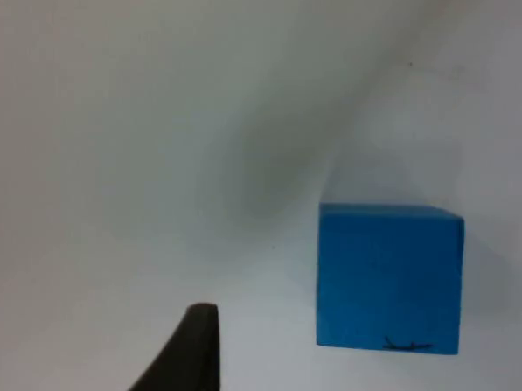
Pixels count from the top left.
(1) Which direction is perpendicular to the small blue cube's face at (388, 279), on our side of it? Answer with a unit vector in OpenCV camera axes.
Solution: x=-0.08, y=0.03, z=-1.00
